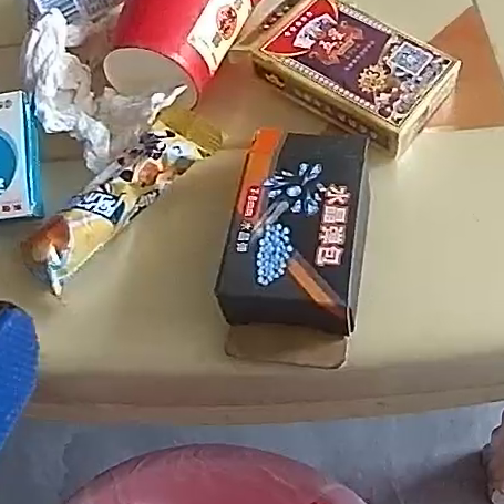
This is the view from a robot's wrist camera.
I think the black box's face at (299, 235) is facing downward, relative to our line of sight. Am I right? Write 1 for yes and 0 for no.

0

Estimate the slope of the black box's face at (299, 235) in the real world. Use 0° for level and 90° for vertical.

1°

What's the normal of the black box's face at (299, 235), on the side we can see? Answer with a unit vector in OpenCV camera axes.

x=-0.14, y=-0.53, z=-0.83

